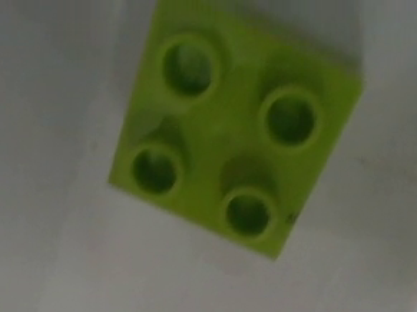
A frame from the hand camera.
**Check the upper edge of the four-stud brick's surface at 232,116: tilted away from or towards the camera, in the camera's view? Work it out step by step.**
Normal (right, down, forward): x=-0.19, y=0.24, z=-0.95
Result: Towards.

